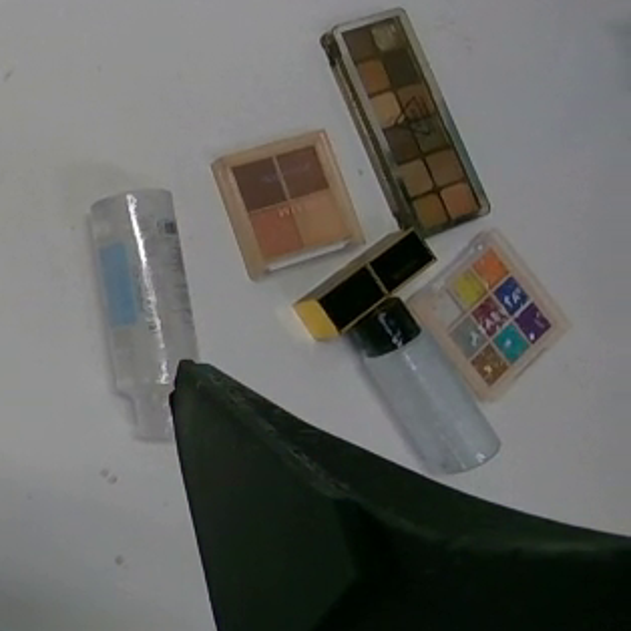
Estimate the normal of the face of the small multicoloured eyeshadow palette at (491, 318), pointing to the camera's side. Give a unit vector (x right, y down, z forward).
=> [0.54, -0.13, -0.83]
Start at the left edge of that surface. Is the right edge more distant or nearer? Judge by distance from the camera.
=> More distant
